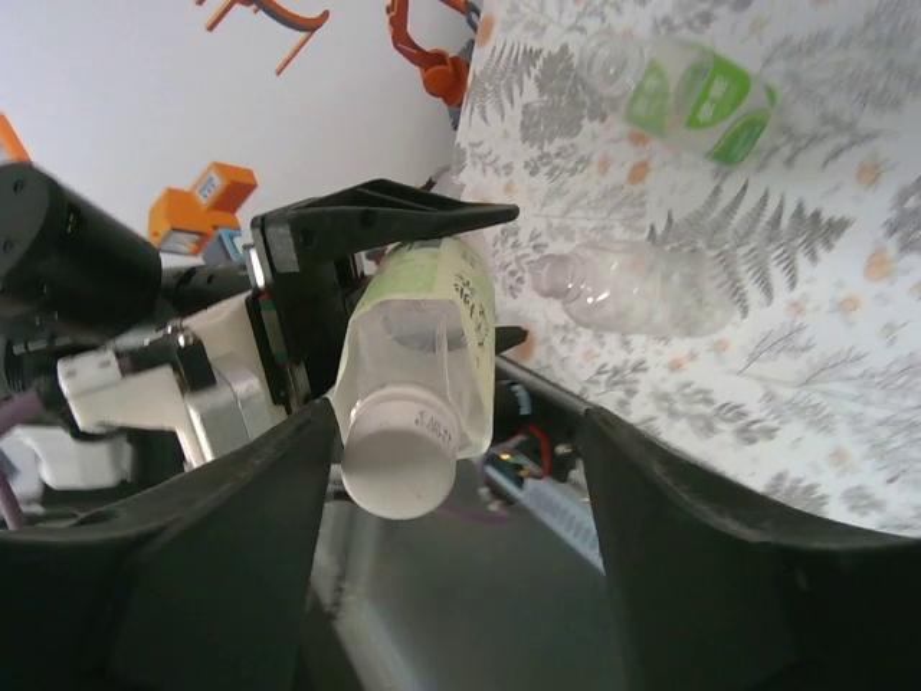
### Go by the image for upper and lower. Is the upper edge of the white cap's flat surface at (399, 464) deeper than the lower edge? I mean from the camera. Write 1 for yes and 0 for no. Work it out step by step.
Normal (right, down, forward): (0.01, 0.29, -0.96)
Result: 0

